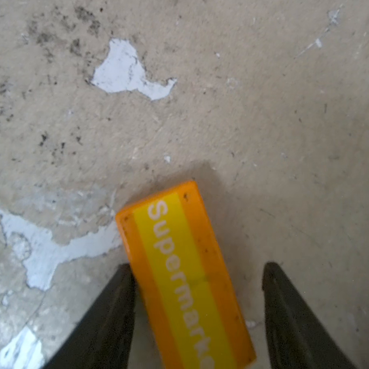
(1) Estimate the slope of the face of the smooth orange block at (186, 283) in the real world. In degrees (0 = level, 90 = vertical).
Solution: 4 degrees
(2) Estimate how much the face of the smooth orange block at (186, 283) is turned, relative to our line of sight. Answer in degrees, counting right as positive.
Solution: 2
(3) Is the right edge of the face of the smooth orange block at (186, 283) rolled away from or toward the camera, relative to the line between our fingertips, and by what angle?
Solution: away by 4 degrees
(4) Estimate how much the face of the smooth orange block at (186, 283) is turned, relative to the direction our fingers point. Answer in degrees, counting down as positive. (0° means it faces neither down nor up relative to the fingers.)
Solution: -36
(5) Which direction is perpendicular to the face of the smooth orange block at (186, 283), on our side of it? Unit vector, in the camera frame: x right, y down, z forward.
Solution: [0.03, 0.04, -1.00]
